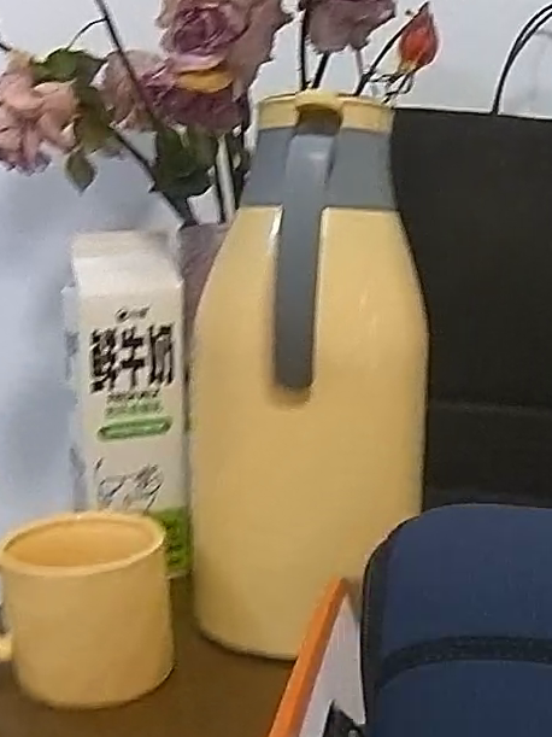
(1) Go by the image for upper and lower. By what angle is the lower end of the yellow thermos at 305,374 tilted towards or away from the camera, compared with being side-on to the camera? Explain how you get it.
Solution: Ends: lower 283,659; upper 345,92
Axis, upper to lower (right, down, forward): (-0.09, 0.98, 0.15)
Result: 10 deg away from the camera.
